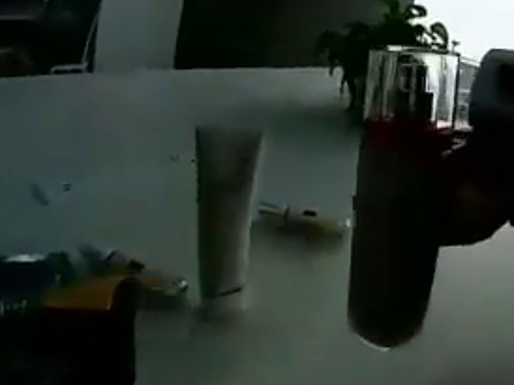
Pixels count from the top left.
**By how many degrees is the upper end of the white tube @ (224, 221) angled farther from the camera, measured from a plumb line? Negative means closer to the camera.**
2

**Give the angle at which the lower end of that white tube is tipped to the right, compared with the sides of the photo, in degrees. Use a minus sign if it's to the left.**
-3

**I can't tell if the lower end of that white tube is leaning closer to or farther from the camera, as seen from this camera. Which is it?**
Farther.

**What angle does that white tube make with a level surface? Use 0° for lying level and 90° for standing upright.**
88°.

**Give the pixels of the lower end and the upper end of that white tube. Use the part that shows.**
(221, 316) and (232, 125)

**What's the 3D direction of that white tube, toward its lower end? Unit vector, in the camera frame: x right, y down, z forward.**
[-0.11, 0.89, 0.45]

